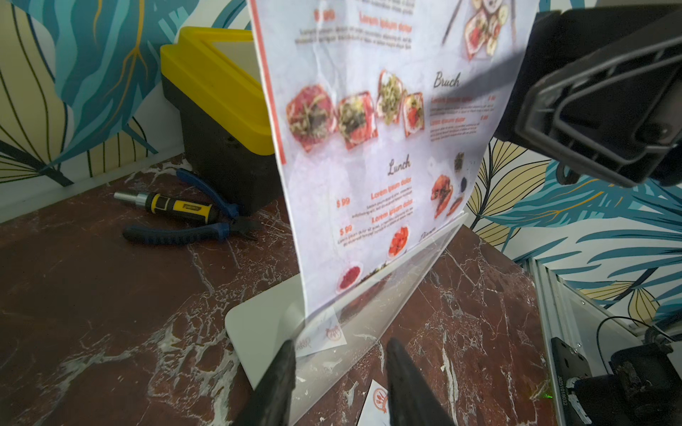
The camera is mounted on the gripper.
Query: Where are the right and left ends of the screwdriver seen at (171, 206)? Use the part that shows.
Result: (218, 217) and (114, 193)
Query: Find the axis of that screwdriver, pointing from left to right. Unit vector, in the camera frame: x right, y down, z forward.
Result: x=0.95, y=0.23, z=0.20
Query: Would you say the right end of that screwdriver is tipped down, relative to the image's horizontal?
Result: yes
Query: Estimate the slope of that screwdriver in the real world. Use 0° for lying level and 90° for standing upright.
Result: 5°
